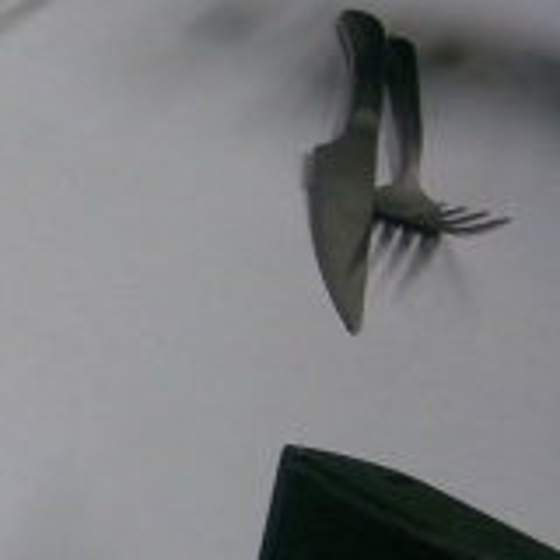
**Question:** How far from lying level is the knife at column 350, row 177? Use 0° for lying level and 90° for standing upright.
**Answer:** 2 degrees.

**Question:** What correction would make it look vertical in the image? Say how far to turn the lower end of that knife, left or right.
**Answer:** Turn it right by 9 degrees.

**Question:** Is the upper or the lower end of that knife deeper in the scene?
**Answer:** The upper end.

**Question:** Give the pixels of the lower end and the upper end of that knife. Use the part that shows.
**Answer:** column 327, row 330 and column 376, row 6

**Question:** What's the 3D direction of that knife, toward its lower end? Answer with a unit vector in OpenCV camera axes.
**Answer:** [-0.09, 0.56, -0.82]

